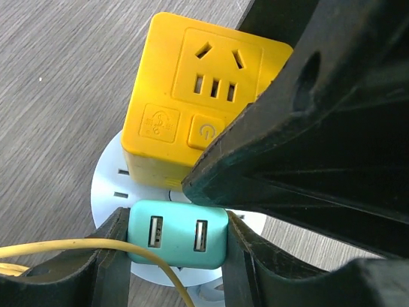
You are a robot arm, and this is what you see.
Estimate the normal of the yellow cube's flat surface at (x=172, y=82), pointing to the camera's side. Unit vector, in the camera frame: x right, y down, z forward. (0.19, -0.25, -0.95)
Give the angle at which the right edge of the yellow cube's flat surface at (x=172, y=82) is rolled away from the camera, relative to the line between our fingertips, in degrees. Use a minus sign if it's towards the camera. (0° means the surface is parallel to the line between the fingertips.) 6
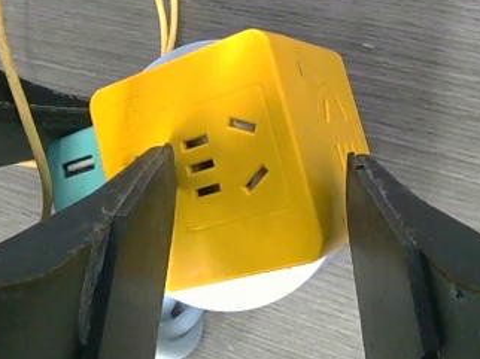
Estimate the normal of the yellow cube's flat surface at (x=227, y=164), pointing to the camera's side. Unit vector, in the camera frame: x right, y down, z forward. (-0.42, 0.12, -0.90)
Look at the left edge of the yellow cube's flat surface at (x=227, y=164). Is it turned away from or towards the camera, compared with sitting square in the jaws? Away from the camera.
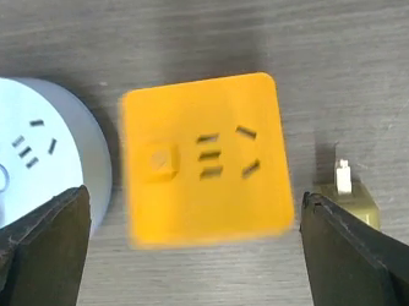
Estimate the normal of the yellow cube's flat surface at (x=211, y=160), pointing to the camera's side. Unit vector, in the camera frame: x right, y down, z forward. (-0.19, -0.02, -0.98)
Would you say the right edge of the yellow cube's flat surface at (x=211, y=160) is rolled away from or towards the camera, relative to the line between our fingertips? Towards the camera.
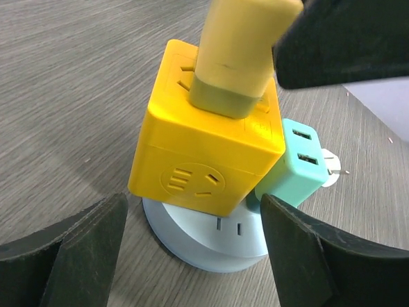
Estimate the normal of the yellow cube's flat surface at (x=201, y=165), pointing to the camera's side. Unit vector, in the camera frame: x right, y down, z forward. (-0.01, 0.72, -0.70)
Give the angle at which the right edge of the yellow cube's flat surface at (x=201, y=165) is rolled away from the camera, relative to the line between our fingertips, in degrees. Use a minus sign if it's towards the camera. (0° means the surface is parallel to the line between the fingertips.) -2
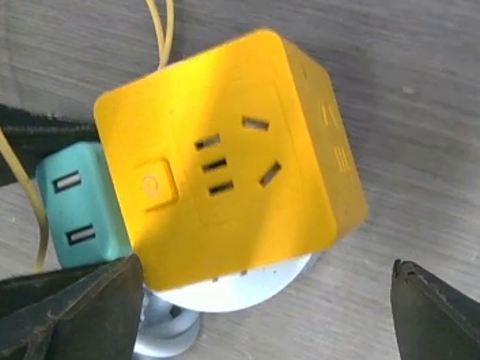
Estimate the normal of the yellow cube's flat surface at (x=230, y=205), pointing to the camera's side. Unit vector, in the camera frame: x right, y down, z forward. (-0.34, 0.02, -0.94)
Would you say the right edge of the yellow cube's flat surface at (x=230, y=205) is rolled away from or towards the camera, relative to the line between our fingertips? Towards the camera.
